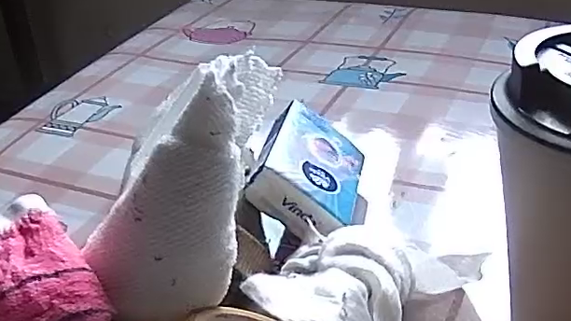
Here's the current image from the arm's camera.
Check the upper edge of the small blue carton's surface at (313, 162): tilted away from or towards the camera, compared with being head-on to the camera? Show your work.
Normal (right, down, forward): [0.53, -0.67, -0.52]
Result: Away from the camera.
